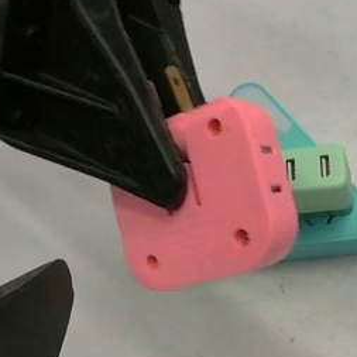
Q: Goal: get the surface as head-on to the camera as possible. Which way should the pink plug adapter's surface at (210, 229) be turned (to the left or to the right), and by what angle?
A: Turn it to the right by 37°.
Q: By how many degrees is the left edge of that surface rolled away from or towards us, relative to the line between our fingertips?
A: Away from us by 33°.
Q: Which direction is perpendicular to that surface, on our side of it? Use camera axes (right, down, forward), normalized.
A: [-0.64, 0.03, -0.76]
